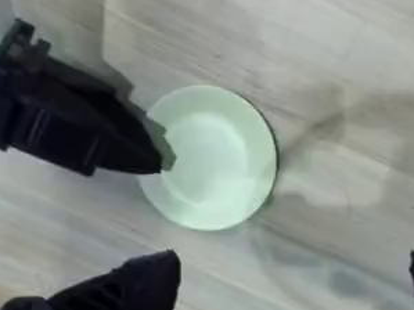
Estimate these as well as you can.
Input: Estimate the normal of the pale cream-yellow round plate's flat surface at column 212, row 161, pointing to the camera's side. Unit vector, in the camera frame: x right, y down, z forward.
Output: [-0.26, 0.05, -0.96]
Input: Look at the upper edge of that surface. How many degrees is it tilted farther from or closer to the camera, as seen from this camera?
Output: 4 degrees closer.
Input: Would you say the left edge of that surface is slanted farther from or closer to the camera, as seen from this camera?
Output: Farther.
